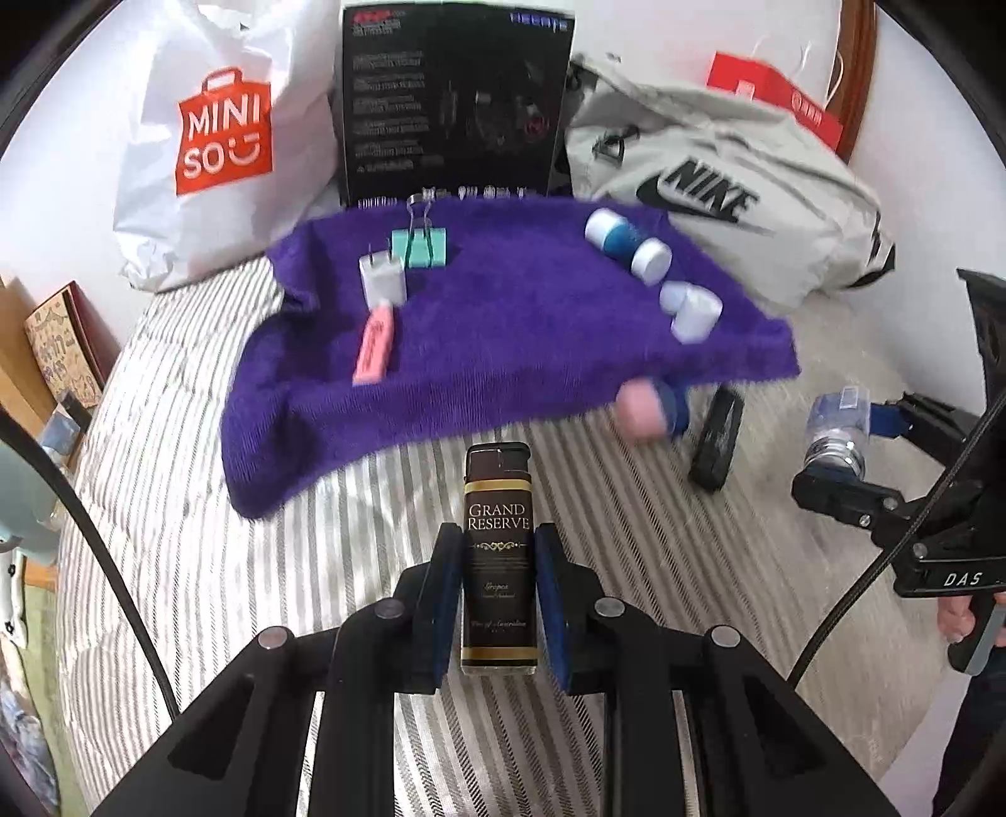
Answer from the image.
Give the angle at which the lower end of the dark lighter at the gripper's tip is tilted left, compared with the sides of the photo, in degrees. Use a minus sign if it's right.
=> 0
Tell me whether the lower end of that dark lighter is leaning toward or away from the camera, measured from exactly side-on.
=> Toward
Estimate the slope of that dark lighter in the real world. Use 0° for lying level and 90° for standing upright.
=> 2°
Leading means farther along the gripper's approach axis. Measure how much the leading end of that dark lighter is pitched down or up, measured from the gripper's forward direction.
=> Up by 42°
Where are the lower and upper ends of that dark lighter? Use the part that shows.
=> (498, 673) and (497, 442)
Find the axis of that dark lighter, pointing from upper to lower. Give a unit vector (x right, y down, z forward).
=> (0.01, 0.80, -0.60)
